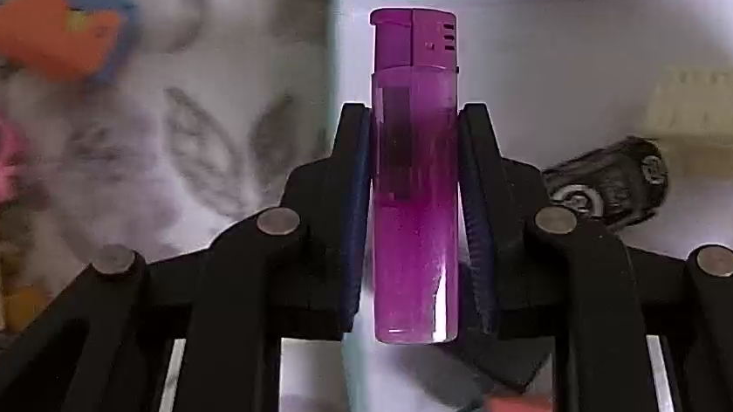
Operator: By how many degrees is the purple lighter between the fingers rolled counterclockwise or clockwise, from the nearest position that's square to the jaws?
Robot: counterclockwise by 2 deg
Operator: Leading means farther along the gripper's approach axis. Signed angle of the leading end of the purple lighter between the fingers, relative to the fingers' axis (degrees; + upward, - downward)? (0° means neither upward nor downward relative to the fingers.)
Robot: 60
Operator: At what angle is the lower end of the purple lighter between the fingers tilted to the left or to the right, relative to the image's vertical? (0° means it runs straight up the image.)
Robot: to the right by 1 deg
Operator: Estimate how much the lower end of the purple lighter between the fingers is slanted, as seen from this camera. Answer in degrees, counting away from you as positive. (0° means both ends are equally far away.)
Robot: 7
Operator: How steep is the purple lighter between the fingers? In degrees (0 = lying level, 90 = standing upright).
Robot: 12 deg
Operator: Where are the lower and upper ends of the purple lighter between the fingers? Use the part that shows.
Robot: (418, 343) and (410, 7)
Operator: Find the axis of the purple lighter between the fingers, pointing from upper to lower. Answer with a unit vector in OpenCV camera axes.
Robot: (0.02, 0.99, 0.16)
